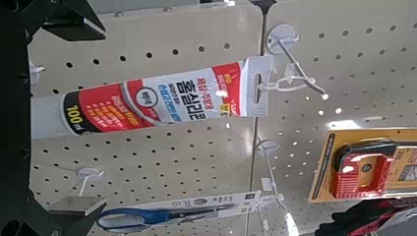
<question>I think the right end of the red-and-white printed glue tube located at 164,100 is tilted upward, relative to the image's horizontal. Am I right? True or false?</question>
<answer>true</answer>
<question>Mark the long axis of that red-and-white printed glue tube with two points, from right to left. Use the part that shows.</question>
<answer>275,84 and 28,121</answer>
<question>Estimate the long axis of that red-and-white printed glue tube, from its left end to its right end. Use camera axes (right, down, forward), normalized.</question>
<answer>[0.98, -0.16, 0.08]</answer>
